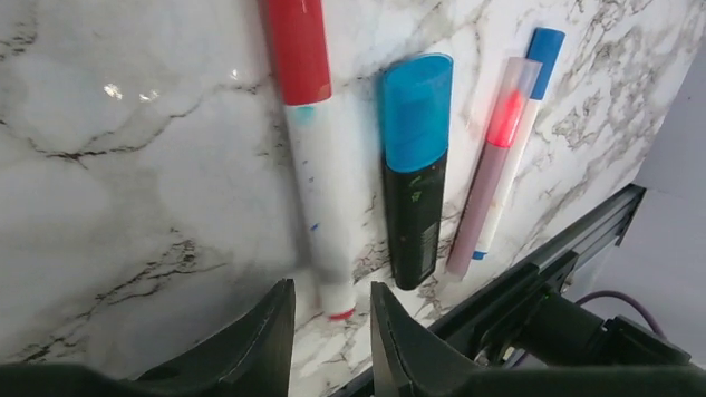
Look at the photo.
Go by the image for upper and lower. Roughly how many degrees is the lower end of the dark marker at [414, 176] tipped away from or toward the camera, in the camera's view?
away from the camera by 40°
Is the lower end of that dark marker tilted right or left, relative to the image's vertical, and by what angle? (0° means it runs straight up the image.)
left by 2°
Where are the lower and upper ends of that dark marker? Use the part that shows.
[410, 290] and [417, 54]
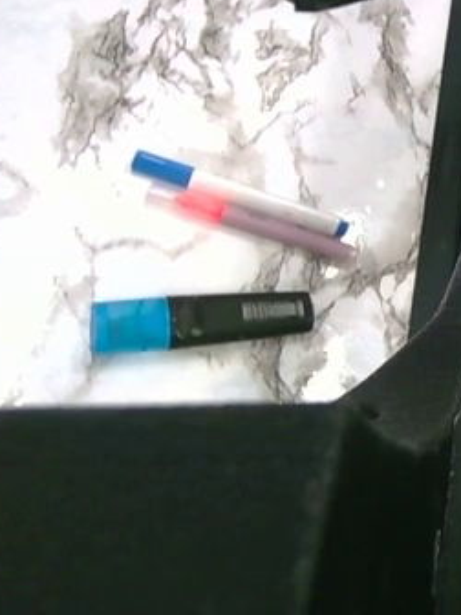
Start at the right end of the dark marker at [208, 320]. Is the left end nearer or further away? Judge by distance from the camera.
nearer
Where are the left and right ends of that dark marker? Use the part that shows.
[90, 330] and [313, 312]
